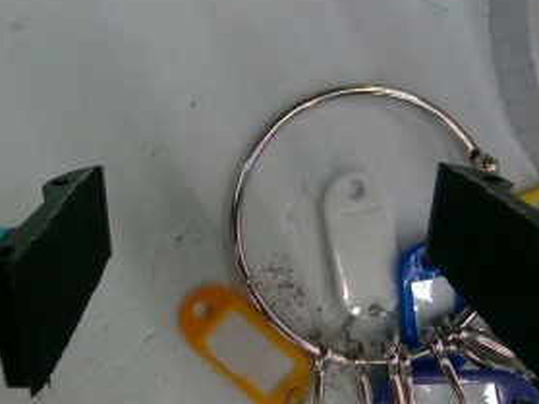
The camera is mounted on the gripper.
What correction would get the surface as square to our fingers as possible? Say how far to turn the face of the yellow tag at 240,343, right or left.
turn it left by 2 degrees

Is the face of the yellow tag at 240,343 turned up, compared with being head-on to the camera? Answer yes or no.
no

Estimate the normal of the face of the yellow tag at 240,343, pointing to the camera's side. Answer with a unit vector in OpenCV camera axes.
[0.15, 0.11, -0.98]

